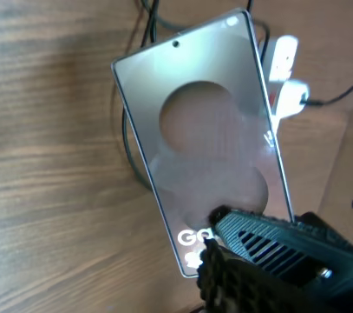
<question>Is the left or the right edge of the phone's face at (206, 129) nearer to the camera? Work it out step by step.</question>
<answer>Normal (right, down, forward): (0.15, 0.34, -0.93)
Result: The left edge.</answer>
